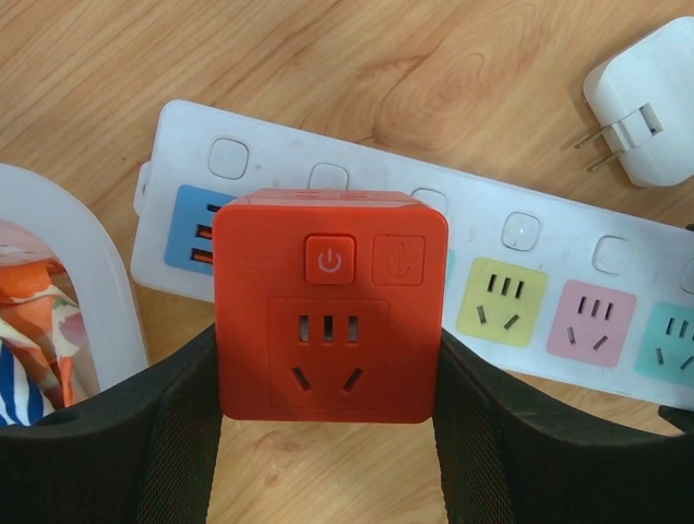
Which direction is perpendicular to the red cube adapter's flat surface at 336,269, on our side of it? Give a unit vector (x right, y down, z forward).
(0.02, 0.18, -0.98)
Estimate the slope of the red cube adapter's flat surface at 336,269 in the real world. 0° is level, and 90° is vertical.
5°
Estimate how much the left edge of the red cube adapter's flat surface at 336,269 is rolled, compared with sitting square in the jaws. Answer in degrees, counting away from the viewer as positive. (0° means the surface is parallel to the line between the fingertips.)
0
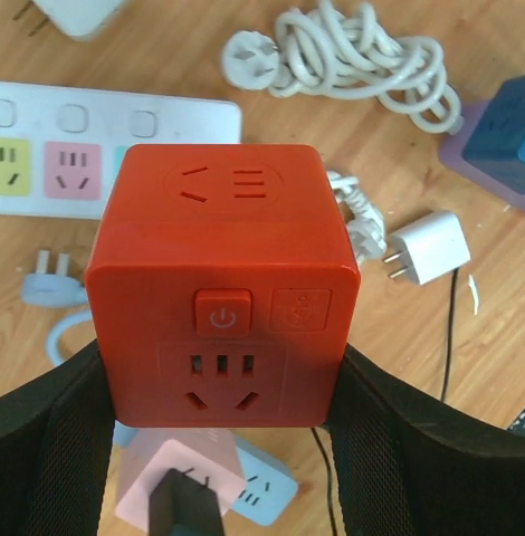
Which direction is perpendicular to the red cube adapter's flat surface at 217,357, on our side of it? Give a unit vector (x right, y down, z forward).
(0.10, 0.57, -0.81)
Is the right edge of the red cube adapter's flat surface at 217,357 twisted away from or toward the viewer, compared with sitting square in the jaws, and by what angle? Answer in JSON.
{"direction": "away", "degrees": 3}
